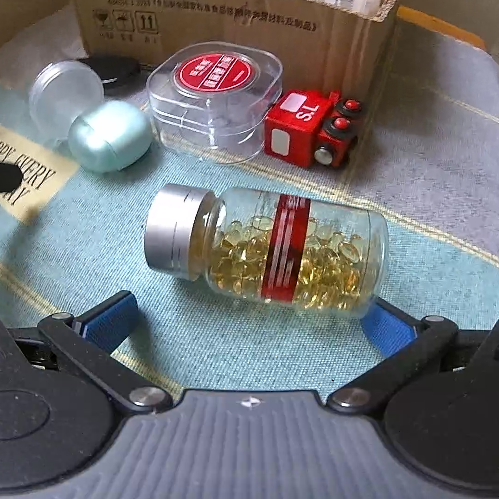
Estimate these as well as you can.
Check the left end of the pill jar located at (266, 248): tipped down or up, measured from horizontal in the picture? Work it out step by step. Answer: Ends: left (146, 219); right (386, 275)
Result: up
